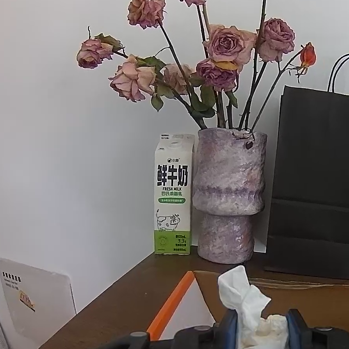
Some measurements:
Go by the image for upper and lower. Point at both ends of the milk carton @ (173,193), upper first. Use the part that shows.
(176,133) and (173,254)
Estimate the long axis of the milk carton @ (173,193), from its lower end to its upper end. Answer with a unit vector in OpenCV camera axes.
x=0.02, y=-1.00, z=-0.05
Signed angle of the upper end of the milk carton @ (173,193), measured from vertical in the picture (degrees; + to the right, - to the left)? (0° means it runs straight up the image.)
1
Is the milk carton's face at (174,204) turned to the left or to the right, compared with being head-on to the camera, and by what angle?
left by 8 degrees
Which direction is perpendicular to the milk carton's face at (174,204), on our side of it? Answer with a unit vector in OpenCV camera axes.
x=-0.14, y=0.05, z=-0.99
